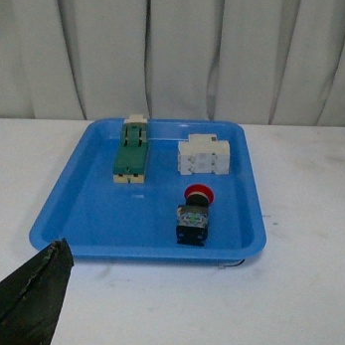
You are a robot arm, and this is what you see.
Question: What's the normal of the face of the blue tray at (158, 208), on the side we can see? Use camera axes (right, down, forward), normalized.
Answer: [-0.01, -0.83, -0.55]

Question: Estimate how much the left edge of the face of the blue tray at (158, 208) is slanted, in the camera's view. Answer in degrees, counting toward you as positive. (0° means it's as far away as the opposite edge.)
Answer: -3

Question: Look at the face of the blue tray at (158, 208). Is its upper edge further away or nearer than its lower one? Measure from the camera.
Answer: Further away.

